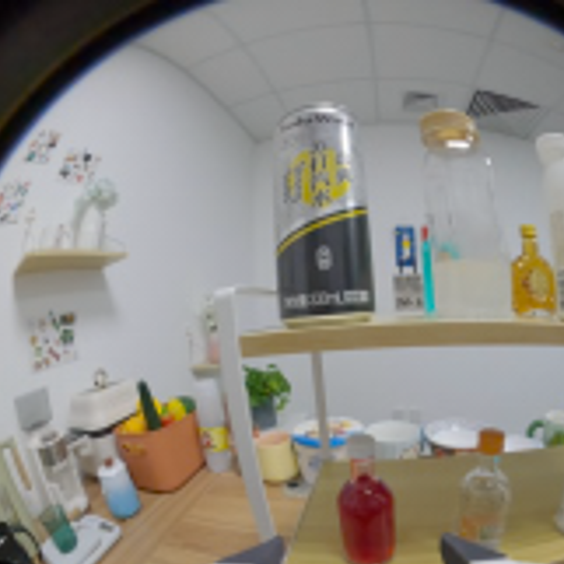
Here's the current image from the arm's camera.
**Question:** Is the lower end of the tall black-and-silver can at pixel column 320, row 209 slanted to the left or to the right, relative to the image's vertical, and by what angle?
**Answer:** 3° right

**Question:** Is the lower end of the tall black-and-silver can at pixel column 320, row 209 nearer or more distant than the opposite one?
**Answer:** nearer

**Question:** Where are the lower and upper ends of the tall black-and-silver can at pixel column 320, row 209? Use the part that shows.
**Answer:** column 327, row 320 and column 316, row 106

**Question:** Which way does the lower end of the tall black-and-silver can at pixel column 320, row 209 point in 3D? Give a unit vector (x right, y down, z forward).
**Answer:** [0.08, 0.99, -0.13]

